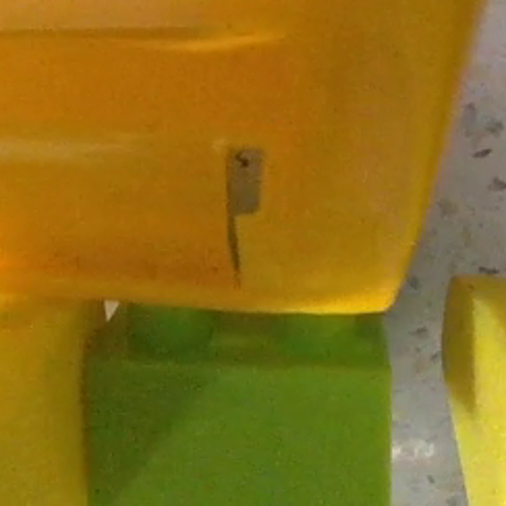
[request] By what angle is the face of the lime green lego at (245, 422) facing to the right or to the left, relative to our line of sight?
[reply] to the left by 8 degrees
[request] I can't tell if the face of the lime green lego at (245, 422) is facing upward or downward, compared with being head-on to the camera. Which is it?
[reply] downward
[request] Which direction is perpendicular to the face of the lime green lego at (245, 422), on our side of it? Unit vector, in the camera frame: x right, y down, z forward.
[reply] (-0.11, 0.41, -0.90)
